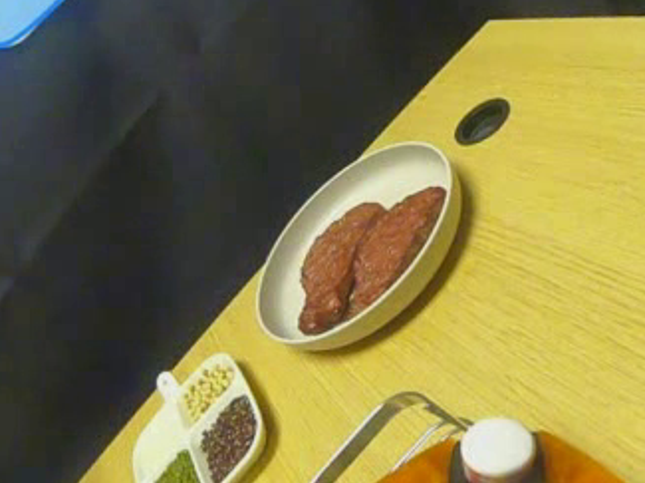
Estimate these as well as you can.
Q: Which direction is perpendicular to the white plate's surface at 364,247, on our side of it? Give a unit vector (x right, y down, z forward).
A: [-0.69, -0.57, -0.44]
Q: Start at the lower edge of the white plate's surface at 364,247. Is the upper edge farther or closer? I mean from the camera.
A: Farther.
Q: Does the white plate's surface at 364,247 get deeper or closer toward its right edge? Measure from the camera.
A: Closer.
